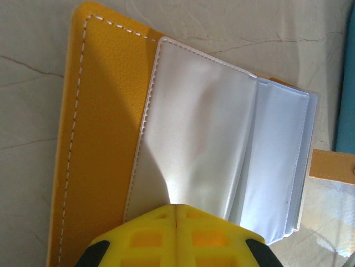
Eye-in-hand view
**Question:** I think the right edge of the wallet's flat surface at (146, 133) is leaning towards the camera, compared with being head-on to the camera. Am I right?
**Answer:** no

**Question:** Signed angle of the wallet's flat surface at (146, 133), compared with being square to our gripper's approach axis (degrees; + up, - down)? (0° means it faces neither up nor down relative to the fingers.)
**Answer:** 13

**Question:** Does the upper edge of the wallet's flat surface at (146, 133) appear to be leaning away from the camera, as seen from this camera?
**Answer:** no

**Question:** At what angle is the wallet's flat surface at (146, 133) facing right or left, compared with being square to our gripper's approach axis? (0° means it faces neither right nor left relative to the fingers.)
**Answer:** right by 33°

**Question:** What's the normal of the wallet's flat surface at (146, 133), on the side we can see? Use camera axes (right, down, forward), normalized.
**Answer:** x=0.55, y=0.18, z=-0.82

